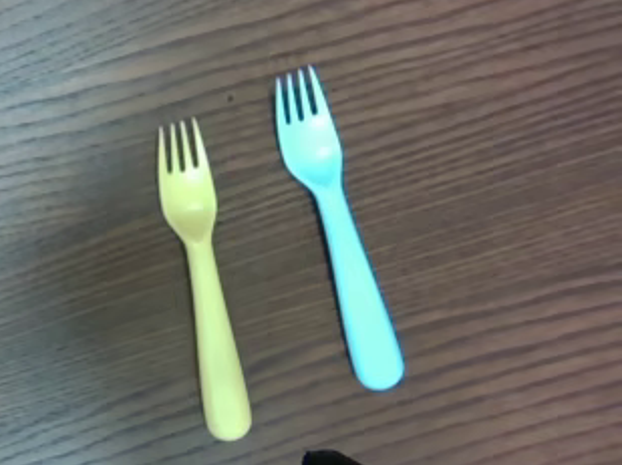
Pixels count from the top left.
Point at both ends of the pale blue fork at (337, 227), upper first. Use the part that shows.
(288, 73) and (388, 389)
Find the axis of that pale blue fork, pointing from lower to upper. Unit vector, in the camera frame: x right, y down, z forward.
x=-0.27, y=-0.94, z=-0.22
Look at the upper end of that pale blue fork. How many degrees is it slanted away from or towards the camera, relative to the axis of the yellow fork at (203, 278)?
Towards by 3 degrees.
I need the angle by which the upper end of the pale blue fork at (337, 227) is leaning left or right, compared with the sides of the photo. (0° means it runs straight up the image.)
Left by 18 degrees.
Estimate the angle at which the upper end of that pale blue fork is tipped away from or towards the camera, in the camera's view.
Towards by 14 degrees.
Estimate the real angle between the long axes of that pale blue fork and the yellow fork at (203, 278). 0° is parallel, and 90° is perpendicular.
8 degrees.
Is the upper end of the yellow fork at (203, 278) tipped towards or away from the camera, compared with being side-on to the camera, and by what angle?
Towards by 13 degrees.
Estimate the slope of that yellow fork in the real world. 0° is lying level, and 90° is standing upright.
1 degree.
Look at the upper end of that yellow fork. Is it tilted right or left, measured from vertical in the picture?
Left.
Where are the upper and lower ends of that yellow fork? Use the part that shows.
(175, 123) and (232, 439)
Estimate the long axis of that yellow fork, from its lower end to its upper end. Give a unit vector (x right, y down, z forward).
x=-0.15, y=-0.97, z=-0.17
